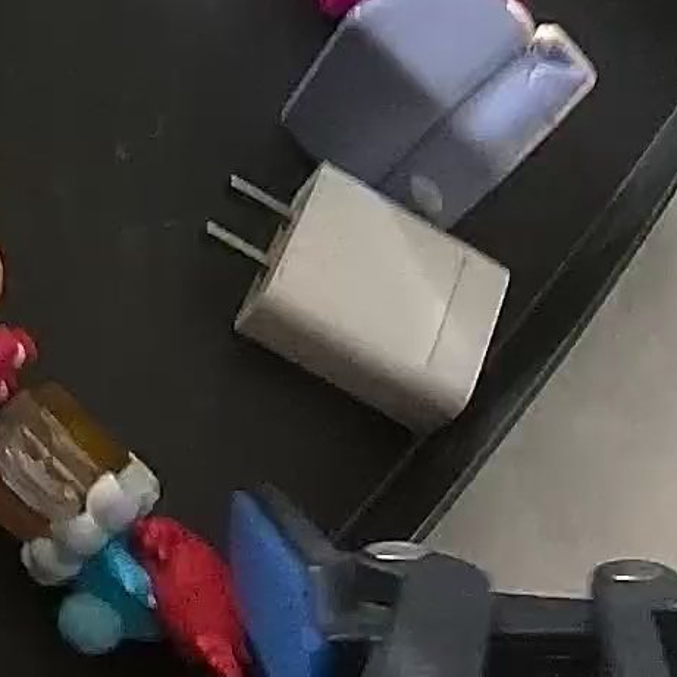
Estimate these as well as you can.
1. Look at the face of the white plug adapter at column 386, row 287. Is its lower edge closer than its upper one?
yes
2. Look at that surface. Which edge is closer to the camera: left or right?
left
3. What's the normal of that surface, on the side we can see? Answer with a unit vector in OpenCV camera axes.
(0.35, -0.30, -0.89)
